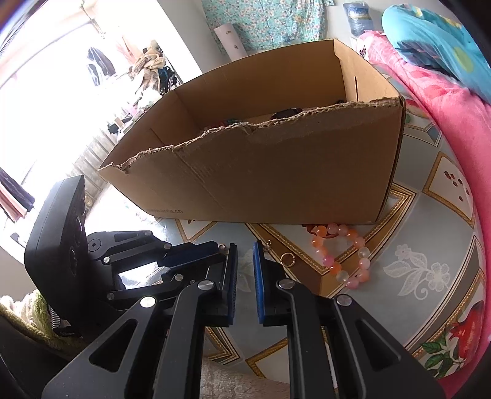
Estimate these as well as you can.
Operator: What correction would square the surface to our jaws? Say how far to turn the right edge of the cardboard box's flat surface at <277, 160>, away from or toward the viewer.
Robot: Turn it away from the viewer by 14°.
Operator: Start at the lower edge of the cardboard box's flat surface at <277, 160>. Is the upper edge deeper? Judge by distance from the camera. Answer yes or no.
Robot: No.
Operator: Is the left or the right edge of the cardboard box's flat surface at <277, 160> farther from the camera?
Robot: Left.
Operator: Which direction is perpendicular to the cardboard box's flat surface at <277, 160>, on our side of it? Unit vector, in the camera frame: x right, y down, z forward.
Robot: (-0.23, 0.83, -0.50)
